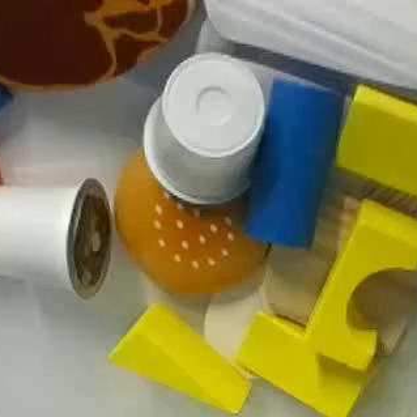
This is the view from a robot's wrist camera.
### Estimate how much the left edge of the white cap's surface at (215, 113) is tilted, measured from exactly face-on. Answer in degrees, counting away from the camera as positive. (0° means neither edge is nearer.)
-5

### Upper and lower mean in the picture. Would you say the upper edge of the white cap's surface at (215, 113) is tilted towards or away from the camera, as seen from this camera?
away

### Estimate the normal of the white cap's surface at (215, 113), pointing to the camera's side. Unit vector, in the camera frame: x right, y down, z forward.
(0.07, -0.23, -0.97)

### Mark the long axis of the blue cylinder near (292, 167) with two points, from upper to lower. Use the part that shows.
(311, 85) and (275, 245)

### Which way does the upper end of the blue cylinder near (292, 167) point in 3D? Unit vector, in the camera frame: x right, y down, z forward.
(0.20, -0.97, -0.11)

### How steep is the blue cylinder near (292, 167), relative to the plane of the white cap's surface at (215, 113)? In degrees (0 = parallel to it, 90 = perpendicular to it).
20 degrees

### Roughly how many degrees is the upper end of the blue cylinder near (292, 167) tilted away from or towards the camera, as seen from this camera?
towards by 3 degrees

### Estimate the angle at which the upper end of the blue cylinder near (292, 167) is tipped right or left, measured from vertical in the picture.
right by 12 degrees

